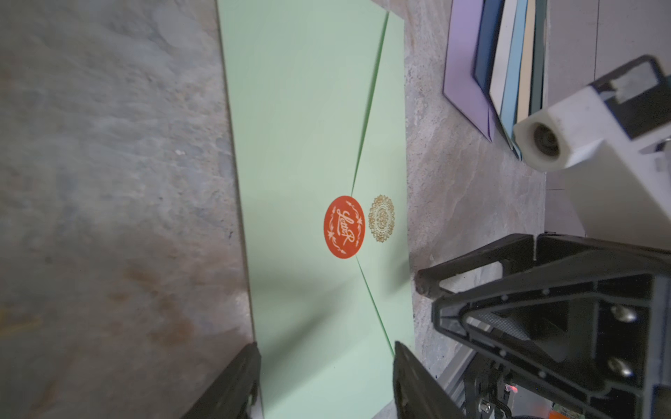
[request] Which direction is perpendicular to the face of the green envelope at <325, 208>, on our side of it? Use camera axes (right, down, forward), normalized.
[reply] x=0.64, y=0.04, z=-0.77
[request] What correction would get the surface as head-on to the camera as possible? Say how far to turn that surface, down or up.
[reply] Turn it 3 degrees up.
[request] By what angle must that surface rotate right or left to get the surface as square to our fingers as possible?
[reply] Turn it 40 degrees left.
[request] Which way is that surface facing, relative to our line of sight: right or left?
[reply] Right.
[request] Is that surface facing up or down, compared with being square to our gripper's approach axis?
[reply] Up.
